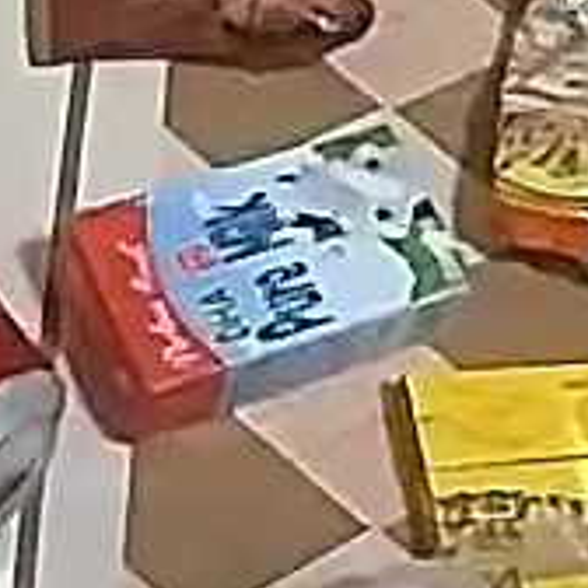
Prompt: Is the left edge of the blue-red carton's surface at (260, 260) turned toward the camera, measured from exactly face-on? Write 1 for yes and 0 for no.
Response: 1

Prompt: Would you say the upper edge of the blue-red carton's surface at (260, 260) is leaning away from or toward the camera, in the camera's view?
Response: away

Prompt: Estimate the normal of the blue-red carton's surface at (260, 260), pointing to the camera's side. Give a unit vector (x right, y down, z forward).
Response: (0.17, -0.43, -0.89)

